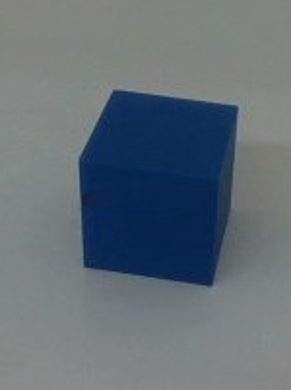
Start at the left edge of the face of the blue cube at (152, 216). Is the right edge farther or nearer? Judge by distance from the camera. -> nearer
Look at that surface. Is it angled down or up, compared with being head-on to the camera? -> down
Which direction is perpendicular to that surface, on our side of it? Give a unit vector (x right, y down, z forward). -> x=-0.21, y=0.60, z=-0.77
